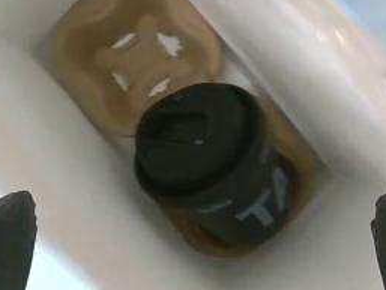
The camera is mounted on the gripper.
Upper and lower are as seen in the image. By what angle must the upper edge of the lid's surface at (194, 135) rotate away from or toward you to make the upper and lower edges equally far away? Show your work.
Normal (right, down, forward): (-0.42, -0.48, -0.78)
Result: Turn it toward me by 32°.
